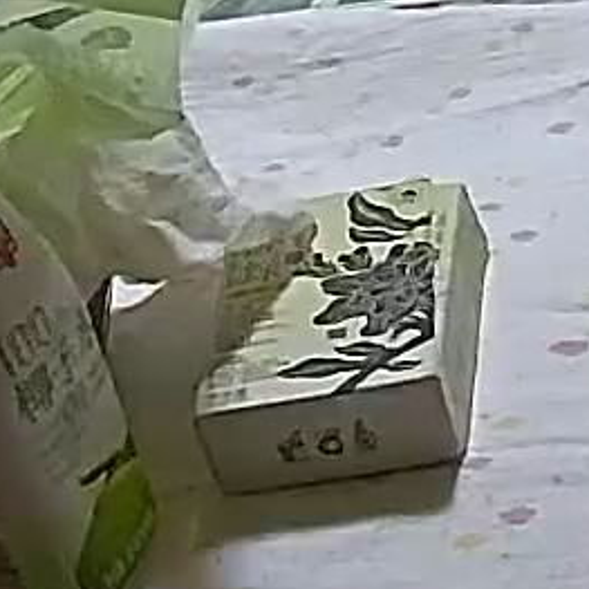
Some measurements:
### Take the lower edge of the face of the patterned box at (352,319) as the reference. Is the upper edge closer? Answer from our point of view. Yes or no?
no

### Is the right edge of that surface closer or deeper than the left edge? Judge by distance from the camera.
closer

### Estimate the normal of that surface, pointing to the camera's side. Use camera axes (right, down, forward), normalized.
(-0.22, -0.83, -0.52)

